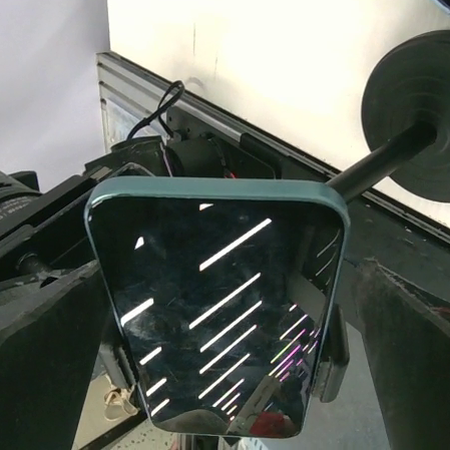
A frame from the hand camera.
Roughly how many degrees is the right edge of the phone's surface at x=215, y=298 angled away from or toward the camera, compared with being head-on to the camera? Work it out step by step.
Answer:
Normal (right, down, forward): (-0.06, 0.64, -0.77)
Result: 7° toward the camera
